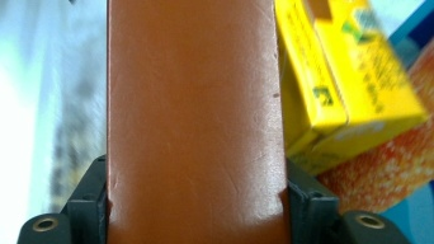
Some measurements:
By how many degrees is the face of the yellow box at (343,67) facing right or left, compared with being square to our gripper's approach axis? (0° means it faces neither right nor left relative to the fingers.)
1° right
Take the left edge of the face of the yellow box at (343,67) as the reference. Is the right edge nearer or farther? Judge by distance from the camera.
Farther
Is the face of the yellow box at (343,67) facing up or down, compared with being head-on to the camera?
Up
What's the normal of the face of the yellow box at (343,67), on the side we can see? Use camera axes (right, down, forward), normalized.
x=0.20, y=-0.43, z=-0.88
